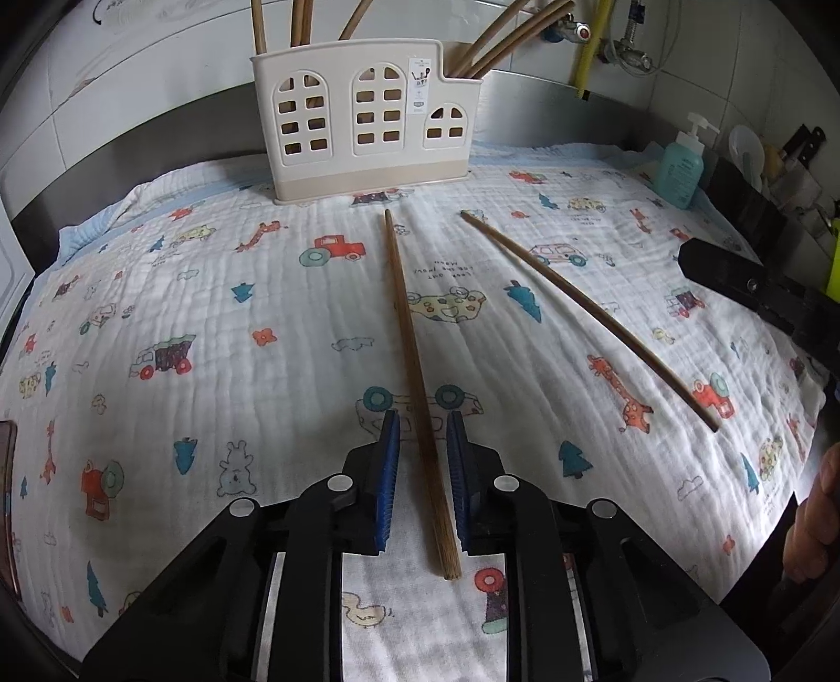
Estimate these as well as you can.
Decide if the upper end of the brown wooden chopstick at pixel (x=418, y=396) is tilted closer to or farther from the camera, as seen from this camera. Farther from the camera
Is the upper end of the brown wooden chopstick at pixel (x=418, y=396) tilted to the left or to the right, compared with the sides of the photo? To the left
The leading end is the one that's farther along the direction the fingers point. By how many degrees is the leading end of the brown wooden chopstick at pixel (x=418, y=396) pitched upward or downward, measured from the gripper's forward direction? Upward by 38°
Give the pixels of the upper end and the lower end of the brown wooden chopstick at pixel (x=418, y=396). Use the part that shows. (x=386, y=210) and (x=453, y=579)
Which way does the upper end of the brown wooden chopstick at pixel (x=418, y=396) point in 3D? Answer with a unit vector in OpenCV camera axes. [-0.16, -0.79, 0.59]
